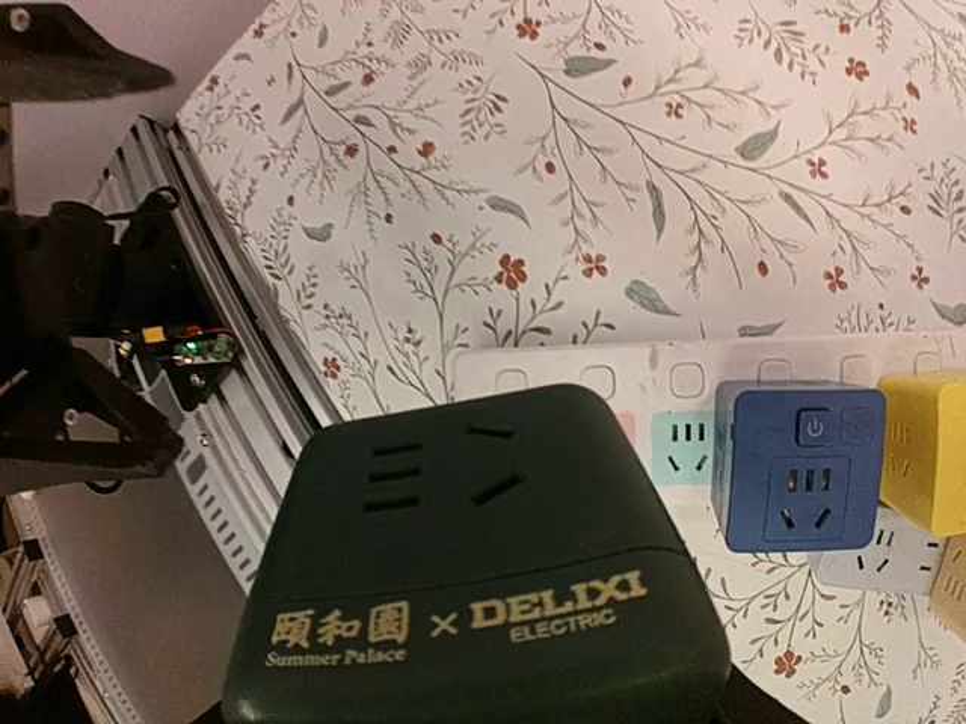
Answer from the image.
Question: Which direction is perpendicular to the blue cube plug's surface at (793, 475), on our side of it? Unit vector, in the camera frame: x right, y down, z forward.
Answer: (-0.34, 0.00, -0.94)

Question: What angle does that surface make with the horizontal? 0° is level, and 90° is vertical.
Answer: 2 degrees

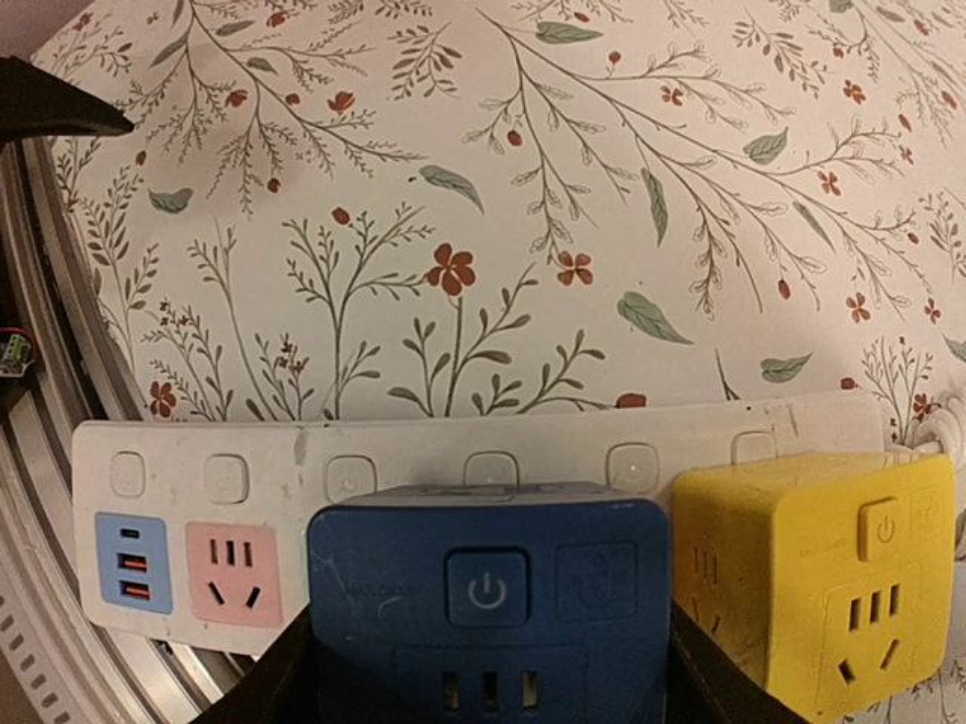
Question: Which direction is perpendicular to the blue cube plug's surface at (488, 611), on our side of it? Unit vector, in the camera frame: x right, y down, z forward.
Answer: (-0.03, -0.19, -0.98)

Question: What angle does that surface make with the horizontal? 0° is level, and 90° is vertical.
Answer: 2 degrees

